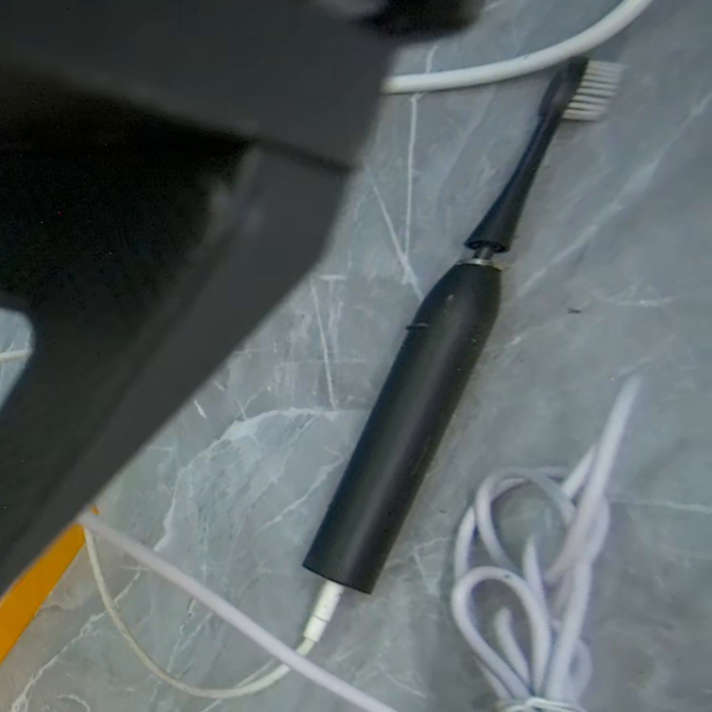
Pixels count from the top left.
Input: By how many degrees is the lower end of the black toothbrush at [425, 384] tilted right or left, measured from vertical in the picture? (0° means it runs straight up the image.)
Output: 25 degrees left
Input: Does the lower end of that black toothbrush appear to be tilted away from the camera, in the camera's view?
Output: nope
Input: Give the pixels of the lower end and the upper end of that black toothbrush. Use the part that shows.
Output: [304, 643] and [578, 56]
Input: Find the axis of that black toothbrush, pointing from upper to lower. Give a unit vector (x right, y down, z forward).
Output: x=-0.31, y=0.91, z=-0.28
